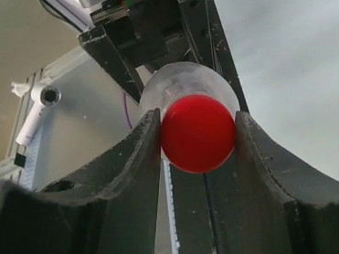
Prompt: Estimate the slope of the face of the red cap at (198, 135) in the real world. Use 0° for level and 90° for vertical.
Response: 56 degrees

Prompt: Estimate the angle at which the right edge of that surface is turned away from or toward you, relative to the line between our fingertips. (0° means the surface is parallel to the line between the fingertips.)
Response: away from me by 6 degrees

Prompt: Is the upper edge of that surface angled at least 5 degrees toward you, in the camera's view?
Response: yes

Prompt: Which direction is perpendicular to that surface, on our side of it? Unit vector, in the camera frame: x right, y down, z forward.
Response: [0.00, 0.23, -0.97]

